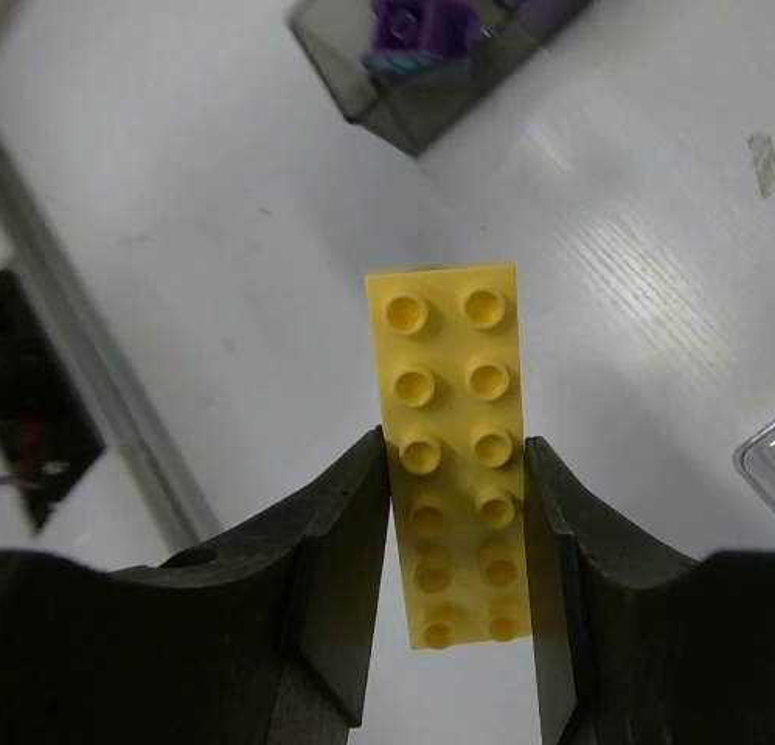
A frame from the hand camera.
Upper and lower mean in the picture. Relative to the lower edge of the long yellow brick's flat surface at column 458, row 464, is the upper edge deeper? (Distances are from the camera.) No.
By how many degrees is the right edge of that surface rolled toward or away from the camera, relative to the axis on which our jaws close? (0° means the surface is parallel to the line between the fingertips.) 5 degrees away from the camera.
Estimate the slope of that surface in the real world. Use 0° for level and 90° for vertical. 31 degrees.
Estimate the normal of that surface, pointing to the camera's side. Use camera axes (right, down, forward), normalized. [-0.08, 0.21, -0.97]
